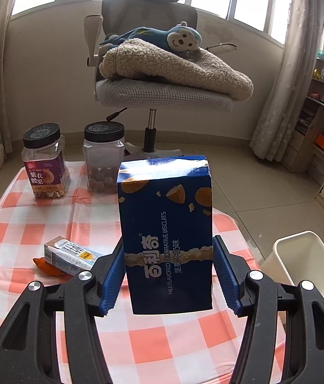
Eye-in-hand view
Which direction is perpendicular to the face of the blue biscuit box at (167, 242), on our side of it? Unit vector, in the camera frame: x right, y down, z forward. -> x=-0.02, y=0.02, z=-1.00
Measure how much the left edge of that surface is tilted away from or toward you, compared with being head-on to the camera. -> 0°.
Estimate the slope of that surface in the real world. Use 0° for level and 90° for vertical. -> 52°.
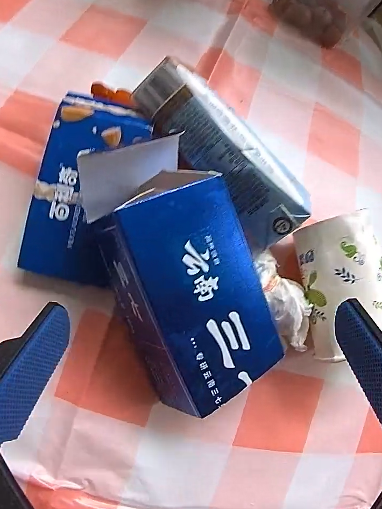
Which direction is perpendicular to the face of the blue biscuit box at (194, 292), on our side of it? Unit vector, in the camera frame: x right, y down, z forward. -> x=0.34, y=-0.03, z=-0.94
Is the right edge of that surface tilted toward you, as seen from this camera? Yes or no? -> No.
